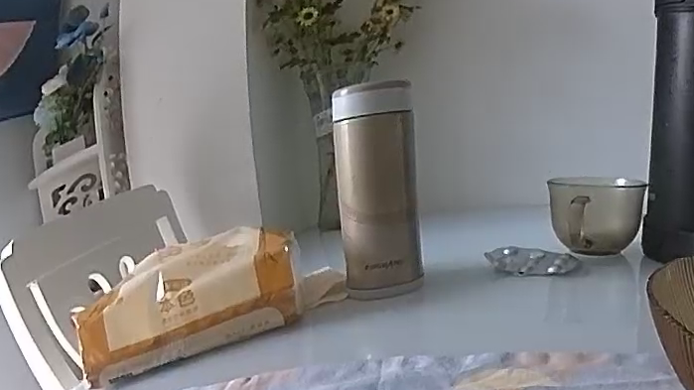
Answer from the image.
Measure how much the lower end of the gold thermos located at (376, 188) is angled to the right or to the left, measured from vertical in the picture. 5 degrees right
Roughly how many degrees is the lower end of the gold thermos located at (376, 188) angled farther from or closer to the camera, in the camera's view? 3 degrees farther
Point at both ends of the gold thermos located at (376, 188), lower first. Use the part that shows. (389, 296) and (368, 82)
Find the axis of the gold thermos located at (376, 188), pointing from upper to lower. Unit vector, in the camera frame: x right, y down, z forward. [0.16, 0.99, 0.05]
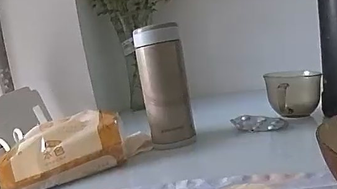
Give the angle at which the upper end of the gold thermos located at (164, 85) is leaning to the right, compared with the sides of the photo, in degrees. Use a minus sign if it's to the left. -9
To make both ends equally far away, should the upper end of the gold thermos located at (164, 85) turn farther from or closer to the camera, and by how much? Turn it 3 degrees farther from the camera
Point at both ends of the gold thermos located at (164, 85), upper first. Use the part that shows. (154, 24) and (174, 147)
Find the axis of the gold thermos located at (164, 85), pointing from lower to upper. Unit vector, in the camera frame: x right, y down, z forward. [-0.18, -0.98, -0.08]
